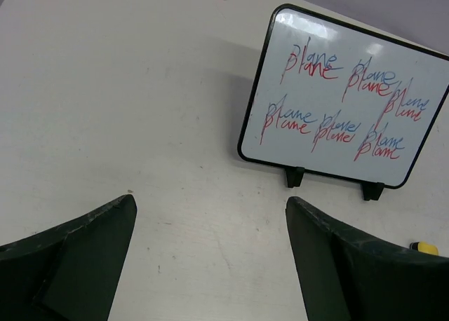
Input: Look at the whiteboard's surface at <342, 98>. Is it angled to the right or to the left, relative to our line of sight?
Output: to the right
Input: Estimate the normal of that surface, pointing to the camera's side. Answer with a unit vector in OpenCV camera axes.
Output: x=0.16, y=0.31, z=-0.94
